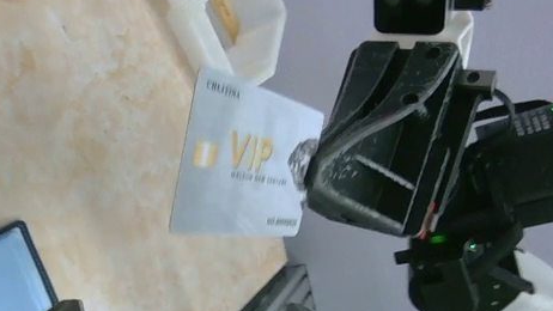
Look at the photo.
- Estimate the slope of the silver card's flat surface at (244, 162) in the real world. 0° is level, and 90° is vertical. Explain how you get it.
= Normal (right, down, forward): (0.83, 0.11, -0.55)
Up: (0.93, -0.21, -0.31)
Result: 23°
